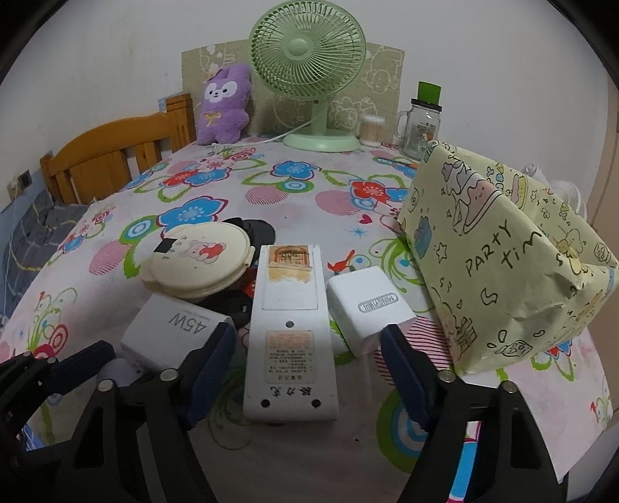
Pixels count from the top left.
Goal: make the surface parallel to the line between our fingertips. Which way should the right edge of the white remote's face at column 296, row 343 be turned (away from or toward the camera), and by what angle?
turn it toward the camera by 2 degrees

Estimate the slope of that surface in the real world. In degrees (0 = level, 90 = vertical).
1 degree

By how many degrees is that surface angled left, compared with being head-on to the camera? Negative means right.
0

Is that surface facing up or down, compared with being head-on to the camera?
up

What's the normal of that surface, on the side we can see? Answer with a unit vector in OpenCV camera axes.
[0.04, -0.76, -0.65]

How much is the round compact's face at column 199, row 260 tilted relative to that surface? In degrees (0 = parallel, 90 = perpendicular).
2 degrees

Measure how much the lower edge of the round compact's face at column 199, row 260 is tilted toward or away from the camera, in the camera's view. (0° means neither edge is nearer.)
toward the camera by 48 degrees

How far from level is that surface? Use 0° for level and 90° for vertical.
2 degrees

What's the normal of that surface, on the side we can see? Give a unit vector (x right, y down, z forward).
[0.06, -0.75, -0.66]

